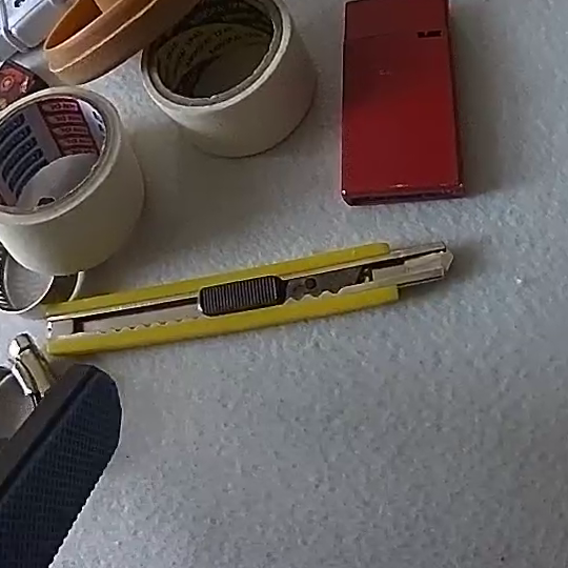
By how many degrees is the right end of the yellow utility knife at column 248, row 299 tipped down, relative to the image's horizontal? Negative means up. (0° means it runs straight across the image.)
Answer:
-11
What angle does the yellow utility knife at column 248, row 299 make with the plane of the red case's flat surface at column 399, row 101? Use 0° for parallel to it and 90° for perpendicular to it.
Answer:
1 degree
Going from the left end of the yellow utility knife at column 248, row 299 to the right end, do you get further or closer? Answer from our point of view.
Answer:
Closer
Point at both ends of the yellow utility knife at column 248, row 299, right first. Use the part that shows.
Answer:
column 452, row 256 and column 44, row 336
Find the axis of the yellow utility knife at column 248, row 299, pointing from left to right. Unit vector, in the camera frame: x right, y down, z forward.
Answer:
[0.95, -0.20, -0.25]
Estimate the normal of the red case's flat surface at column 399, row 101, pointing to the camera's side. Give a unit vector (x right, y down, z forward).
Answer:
[-0.30, -0.22, -0.93]
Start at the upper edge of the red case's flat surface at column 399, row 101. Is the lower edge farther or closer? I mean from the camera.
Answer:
Closer
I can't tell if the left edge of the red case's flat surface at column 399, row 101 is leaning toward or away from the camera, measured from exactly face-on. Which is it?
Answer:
Away
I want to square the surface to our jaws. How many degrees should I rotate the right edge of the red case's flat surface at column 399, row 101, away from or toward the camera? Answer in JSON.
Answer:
{"turn": "away", "degrees": 9}
